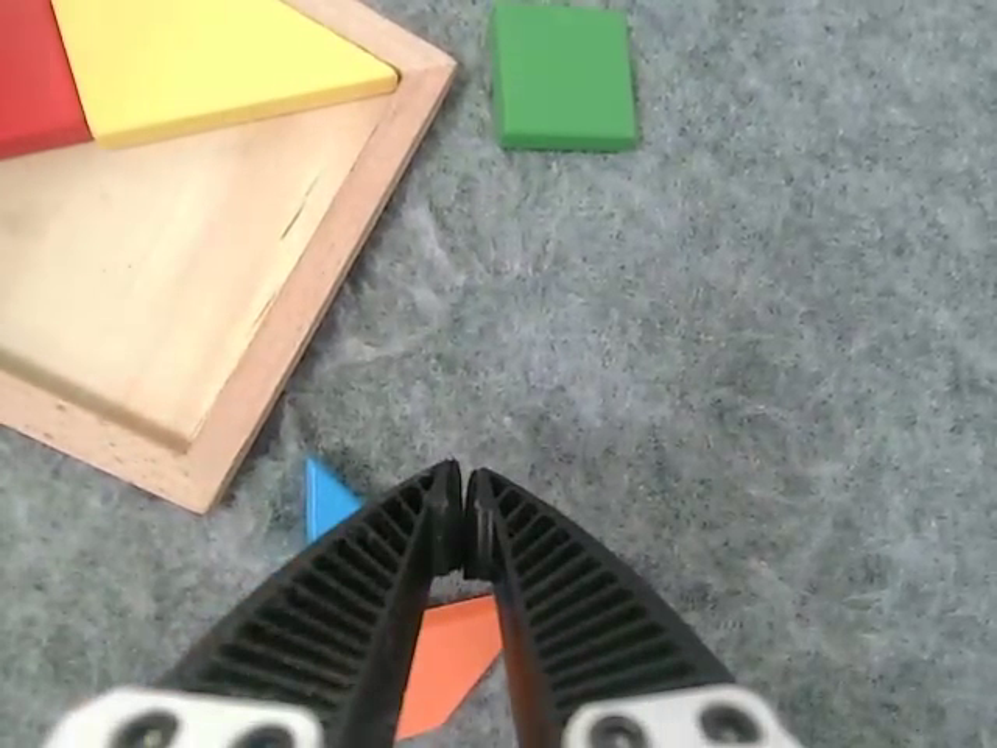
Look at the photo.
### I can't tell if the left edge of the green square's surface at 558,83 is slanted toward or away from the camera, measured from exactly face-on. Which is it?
toward the camera

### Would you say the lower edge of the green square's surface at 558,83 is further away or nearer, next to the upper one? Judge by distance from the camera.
nearer

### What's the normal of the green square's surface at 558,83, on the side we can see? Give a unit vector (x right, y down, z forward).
[0.20, -0.10, -0.97]

